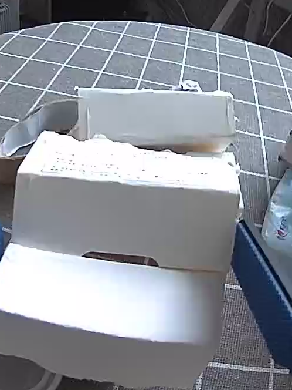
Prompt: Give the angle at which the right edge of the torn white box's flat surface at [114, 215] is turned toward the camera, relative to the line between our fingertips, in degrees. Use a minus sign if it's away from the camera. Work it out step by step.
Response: Normal (right, down, forward): (0.05, 0.01, -1.00)
Line between the fingertips: (1.00, 0.00, 0.10)
Result: 3

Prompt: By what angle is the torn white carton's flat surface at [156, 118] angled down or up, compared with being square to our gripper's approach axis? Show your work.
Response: Normal (right, down, forward): (0.23, 0.01, -0.97)
Fingers: (-0.09, -0.44, 0.89)
Result: up by 26°

